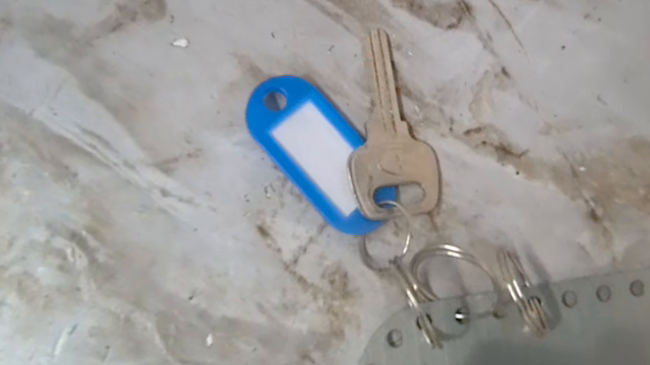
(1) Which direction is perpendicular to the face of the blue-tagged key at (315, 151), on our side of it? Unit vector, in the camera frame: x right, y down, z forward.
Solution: x=0.03, y=-0.23, z=-0.97
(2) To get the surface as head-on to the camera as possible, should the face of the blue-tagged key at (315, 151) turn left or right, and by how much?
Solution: Turn it left by 1 degree.
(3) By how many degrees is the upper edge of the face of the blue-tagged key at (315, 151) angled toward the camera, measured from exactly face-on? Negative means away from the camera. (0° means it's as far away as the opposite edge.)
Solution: -16
